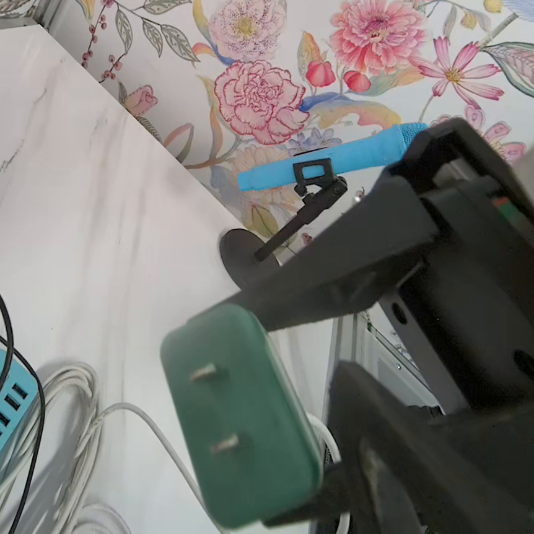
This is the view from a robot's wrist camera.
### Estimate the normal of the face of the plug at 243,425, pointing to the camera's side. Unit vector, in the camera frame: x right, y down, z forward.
[-0.15, -0.21, -0.97]

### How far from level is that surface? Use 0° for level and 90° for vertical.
60 degrees

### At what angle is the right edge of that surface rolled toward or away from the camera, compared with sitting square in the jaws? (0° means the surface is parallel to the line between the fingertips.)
toward by 24 degrees

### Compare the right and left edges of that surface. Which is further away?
left

